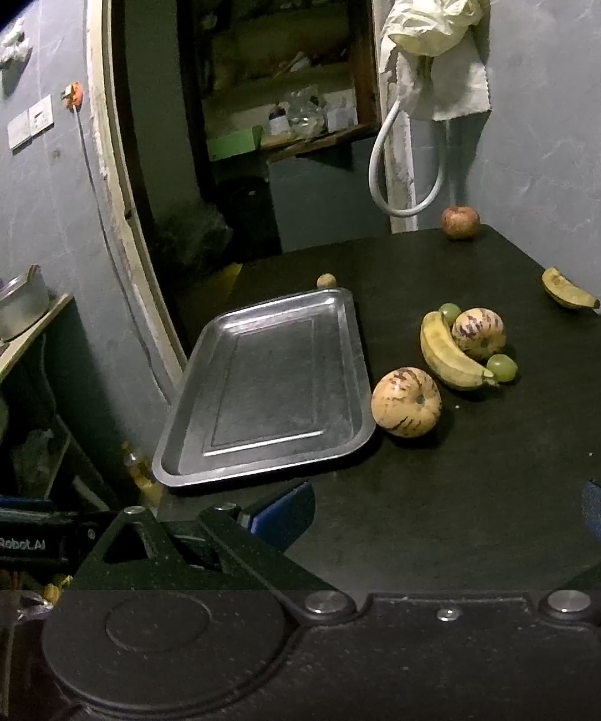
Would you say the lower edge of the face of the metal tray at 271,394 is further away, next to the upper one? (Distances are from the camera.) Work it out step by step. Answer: Normal (right, down, forward): x=-0.26, y=-0.81, z=-0.53
Result: nope
